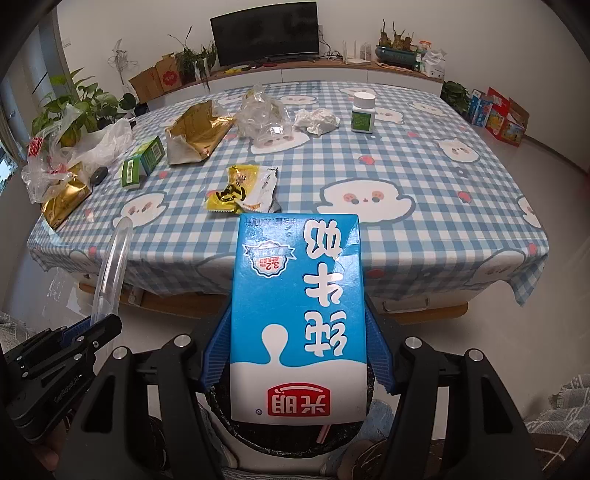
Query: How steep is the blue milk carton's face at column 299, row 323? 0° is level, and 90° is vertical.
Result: 13°
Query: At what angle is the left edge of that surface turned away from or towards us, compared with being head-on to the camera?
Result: towards us by 1°
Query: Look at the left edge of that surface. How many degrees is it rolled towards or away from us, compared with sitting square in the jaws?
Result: towards us by 2°
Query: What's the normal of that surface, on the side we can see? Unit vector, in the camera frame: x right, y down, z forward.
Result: [0.01, -0.39, -0.92]
